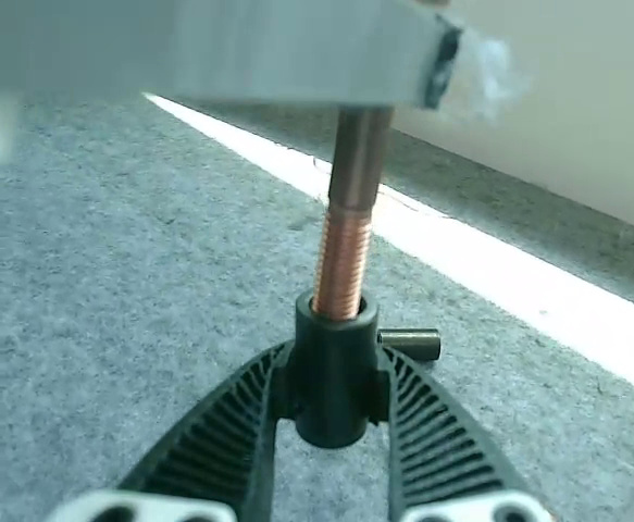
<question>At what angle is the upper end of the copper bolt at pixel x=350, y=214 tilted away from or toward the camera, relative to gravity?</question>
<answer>away by 15 degrees</answer>
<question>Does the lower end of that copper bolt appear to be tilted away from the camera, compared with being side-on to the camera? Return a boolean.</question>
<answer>true</answer>
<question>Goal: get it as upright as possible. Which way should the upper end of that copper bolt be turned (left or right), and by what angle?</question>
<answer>turn it left by 4 degrees</answer>
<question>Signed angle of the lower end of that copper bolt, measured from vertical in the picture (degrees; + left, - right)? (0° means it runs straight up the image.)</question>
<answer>10</answer>
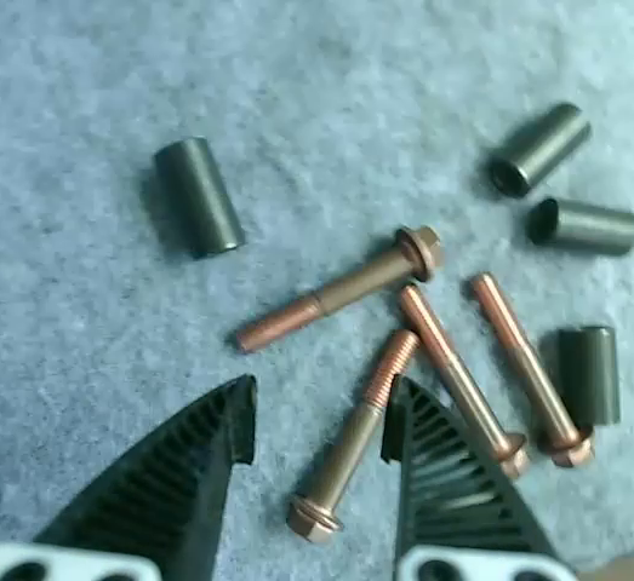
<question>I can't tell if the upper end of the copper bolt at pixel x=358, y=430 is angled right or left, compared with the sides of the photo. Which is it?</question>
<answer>right</answer>
